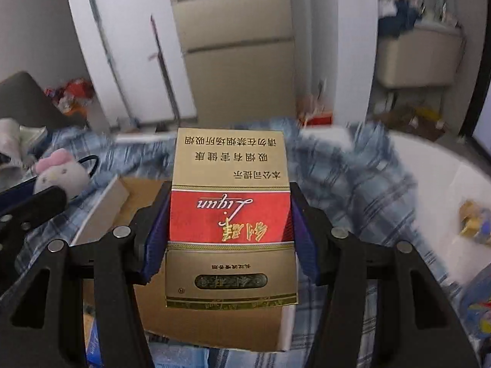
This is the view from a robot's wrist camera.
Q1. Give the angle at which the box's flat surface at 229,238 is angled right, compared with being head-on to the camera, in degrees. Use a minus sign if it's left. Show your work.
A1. Normal (right, down, forward): x=0.12, y=-0.18, z=-0.98
Result: 3

